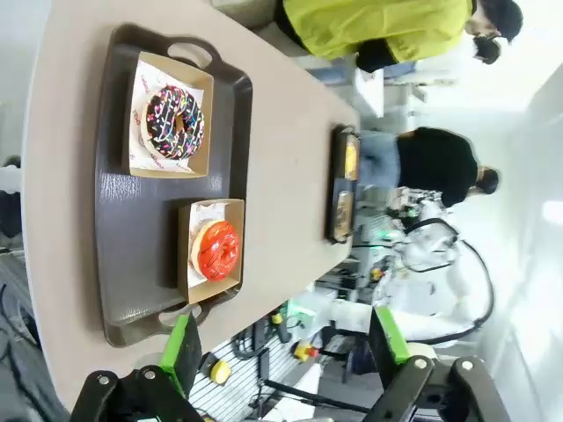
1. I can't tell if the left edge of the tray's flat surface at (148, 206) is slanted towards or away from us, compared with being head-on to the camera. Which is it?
Towards.
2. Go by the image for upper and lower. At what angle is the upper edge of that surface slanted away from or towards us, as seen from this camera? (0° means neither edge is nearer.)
Towards by 5 degrees.
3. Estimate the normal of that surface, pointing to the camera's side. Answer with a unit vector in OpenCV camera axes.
(0.87, 0.09, -0.48)
